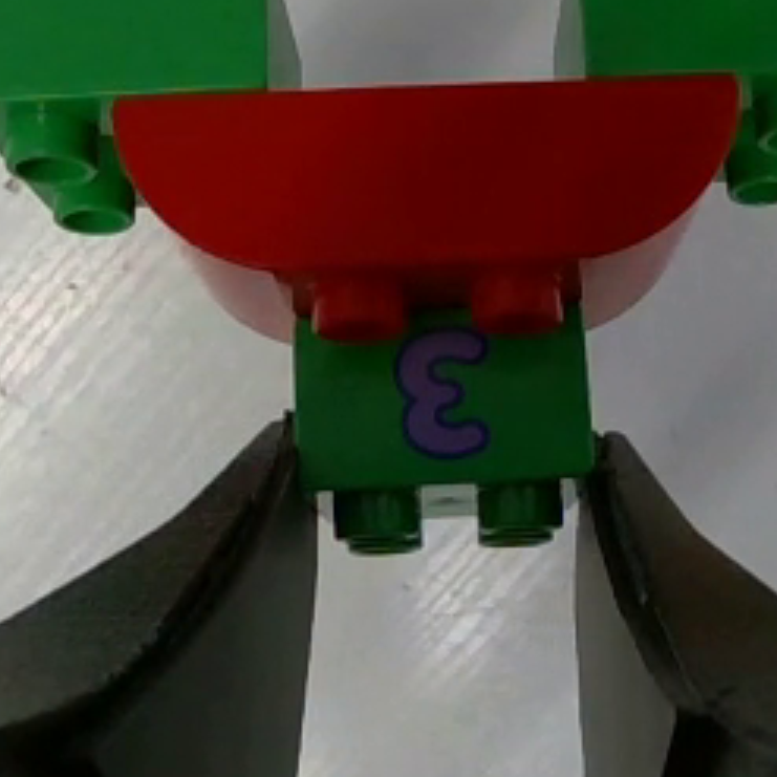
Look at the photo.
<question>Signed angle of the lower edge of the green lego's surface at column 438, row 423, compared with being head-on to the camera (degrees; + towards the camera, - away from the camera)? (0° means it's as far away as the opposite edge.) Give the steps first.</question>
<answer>Normal (right, down, forward): [-0.07, -0.10, -0.99]
Result: 4</answer>
